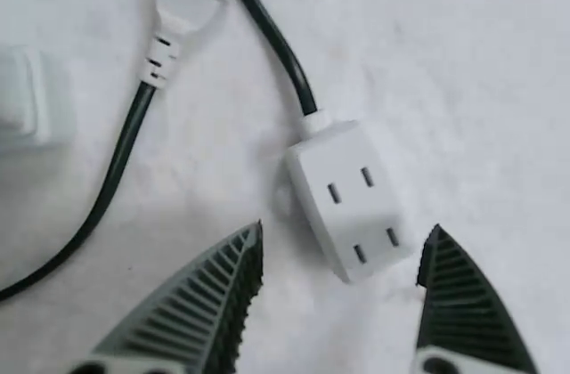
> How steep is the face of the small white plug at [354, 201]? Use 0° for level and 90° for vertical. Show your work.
Normal (right, down, forward): [0.15, 0.11, -0.98]
Up: [0.13, 0.13, -0.98]
Result: 1 deg
